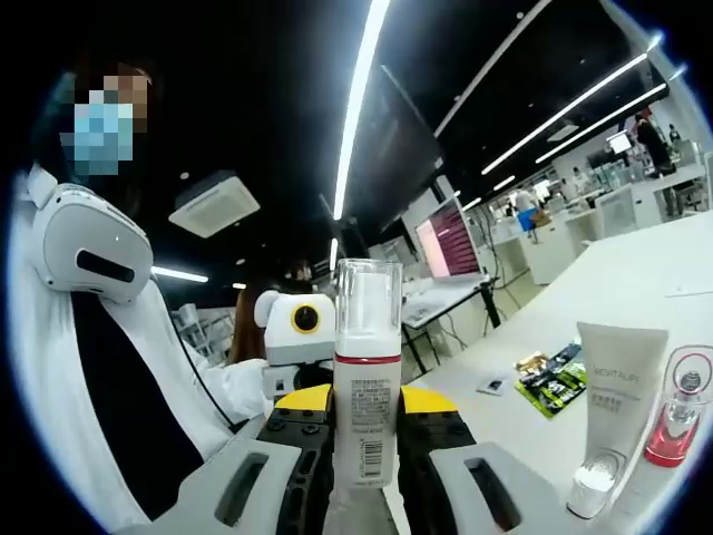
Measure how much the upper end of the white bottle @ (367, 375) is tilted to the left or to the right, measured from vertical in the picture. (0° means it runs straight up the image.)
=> To the right by 2 deg
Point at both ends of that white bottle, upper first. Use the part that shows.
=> (372, 260) and (362, 488)
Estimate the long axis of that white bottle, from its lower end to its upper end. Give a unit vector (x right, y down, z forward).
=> (0.06, -0.96, 0.26)
